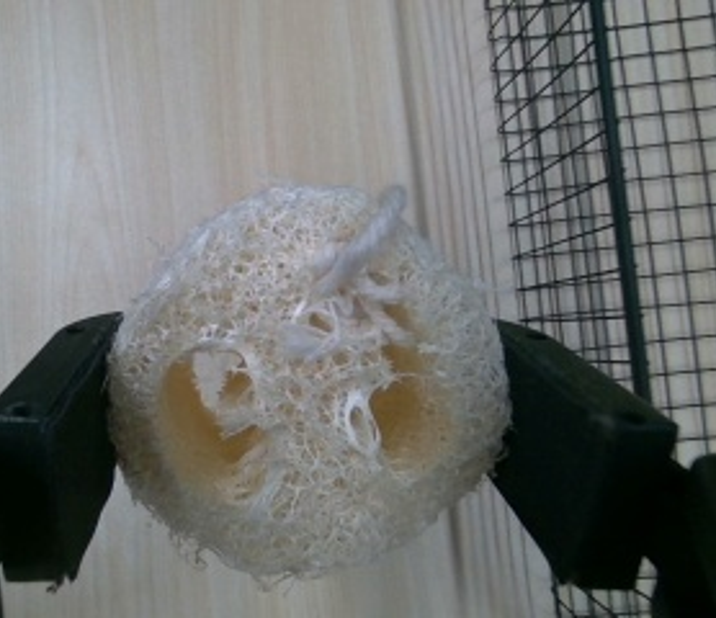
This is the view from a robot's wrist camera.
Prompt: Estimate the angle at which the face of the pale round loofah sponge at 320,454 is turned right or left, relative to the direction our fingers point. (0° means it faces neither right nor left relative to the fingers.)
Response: Left by 1 degree.

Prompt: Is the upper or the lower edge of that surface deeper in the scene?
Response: Lower.

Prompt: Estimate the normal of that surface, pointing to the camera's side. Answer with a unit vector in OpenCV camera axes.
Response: [0.19, 0.20, -0.96]

